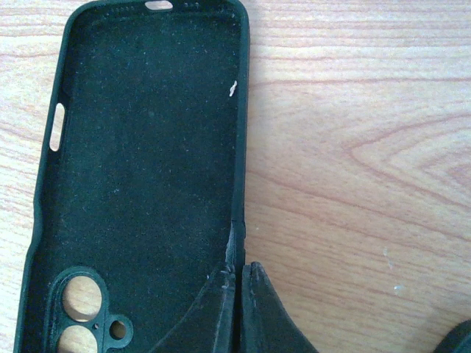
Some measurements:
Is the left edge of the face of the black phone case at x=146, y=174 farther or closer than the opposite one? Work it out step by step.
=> Normal (right, down, forward): x=-0.13, y=-0.16, z=-0.98
Result: farther
